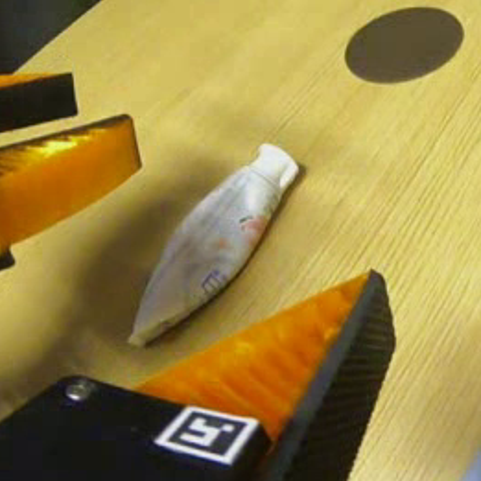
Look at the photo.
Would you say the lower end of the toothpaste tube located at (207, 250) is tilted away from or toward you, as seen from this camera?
toward

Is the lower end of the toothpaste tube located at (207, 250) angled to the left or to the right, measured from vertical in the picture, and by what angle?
38 degrees left

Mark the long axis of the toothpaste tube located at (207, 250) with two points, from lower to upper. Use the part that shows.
(135, 346) and (286, 153)

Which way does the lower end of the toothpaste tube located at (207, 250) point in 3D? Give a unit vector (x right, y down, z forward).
x=-0.57, y=0.80, z=-0.22

